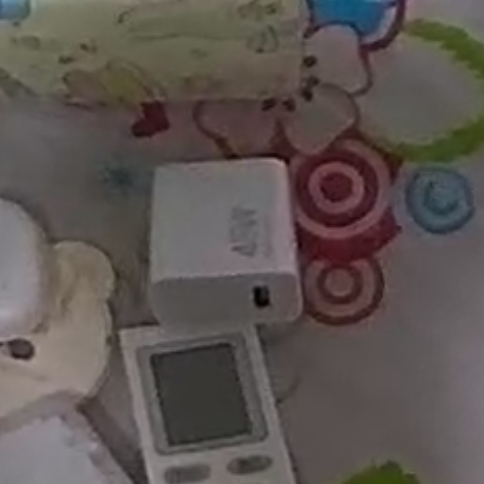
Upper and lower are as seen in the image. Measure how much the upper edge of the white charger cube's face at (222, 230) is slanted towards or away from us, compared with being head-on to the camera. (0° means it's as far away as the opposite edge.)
43 degrees away
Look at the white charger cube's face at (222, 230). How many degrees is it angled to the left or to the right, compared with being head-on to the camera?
8 degrees left
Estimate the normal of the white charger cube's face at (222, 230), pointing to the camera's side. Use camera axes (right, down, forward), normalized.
[-0.09, -0.67, -0.73]
